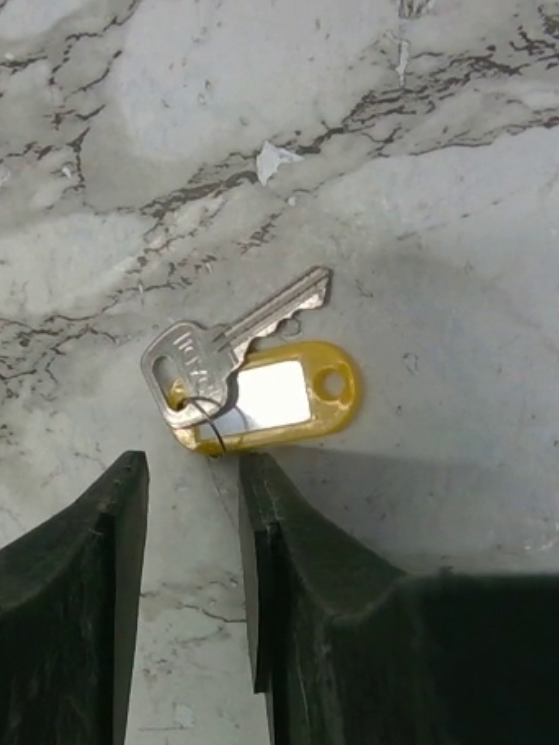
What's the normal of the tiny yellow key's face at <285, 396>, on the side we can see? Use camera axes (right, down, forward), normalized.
[-0.34, 0.12, -0.93]
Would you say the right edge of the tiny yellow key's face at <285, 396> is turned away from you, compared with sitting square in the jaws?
no
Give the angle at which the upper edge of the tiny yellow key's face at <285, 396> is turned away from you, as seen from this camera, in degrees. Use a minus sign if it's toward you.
-10
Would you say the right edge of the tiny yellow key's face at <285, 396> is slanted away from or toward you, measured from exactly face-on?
toward
